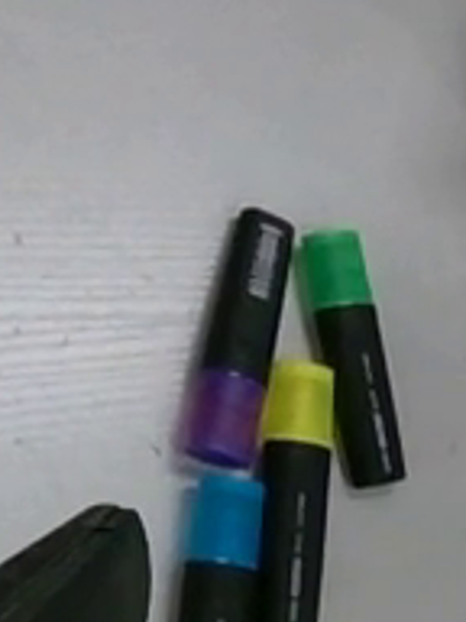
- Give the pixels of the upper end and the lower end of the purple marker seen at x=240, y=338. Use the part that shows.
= x=268, y=212 and x=213, y=464
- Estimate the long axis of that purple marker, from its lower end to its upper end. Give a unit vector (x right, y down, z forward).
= [0.20, -0.87, 0.45]
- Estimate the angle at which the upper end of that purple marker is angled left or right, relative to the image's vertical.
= Right by 12 degrees.
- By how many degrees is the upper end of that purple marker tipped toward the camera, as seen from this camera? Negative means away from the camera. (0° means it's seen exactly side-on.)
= -26
